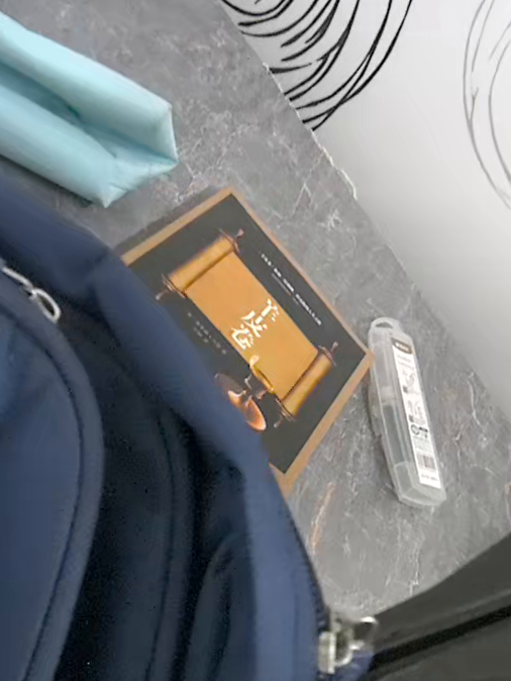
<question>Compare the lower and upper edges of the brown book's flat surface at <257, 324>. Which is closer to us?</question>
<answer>lower</answer>
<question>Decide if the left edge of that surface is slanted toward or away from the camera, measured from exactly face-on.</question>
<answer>toward</answer>
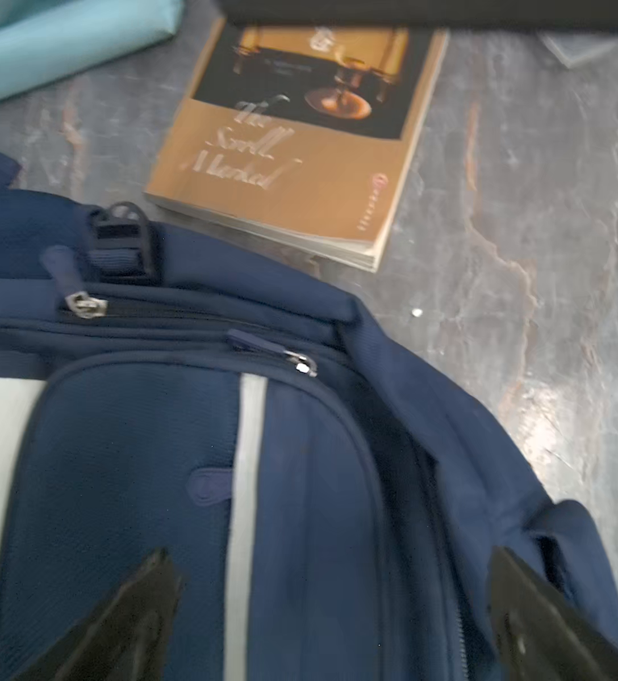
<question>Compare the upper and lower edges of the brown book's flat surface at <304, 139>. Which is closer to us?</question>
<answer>lower</answer>
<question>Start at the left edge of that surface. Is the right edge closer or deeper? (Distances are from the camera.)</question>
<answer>closer</answer>
